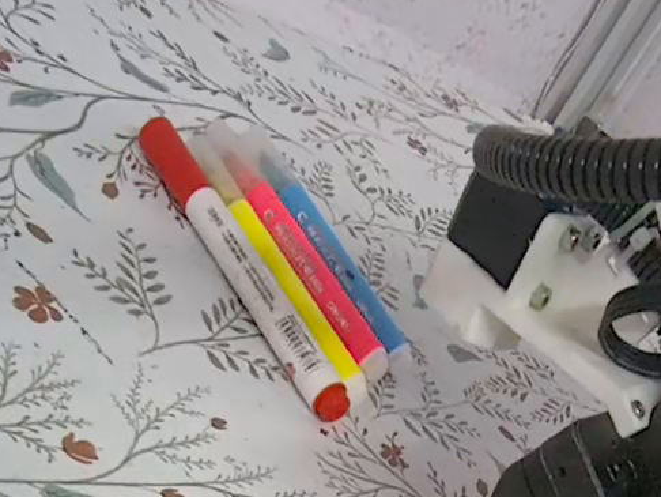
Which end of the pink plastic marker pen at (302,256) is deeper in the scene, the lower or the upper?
Upper.
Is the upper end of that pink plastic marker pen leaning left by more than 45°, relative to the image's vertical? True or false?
False.
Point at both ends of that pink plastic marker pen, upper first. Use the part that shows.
(212,123) and (382,373)
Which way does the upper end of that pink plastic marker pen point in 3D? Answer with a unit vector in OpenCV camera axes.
[-0.51, -0.65, 0.56]
